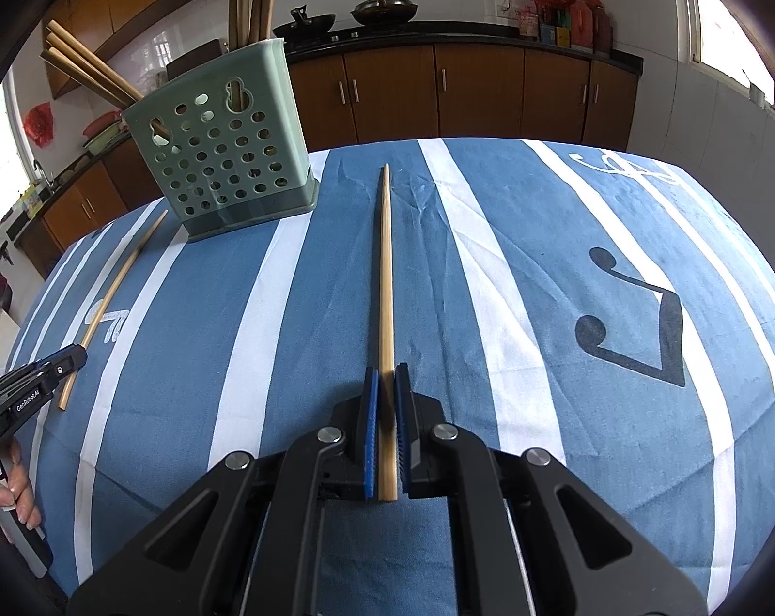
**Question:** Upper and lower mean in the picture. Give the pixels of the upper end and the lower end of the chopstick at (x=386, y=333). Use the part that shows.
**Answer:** (x=385, y=163) and (x=387, y=501)

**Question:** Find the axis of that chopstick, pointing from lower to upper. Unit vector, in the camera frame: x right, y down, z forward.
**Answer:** [-0.01, -0.78, 0.62]

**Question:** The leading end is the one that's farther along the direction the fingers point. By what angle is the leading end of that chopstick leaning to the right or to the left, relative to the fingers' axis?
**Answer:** Left by 1 degree.

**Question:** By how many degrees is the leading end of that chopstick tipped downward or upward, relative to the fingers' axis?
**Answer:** Up by 35 degrees.

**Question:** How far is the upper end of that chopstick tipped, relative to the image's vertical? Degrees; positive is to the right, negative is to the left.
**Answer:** 0

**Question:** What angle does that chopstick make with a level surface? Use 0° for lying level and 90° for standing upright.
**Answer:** 0 degrees.

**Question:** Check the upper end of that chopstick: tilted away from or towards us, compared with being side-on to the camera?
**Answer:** Away.

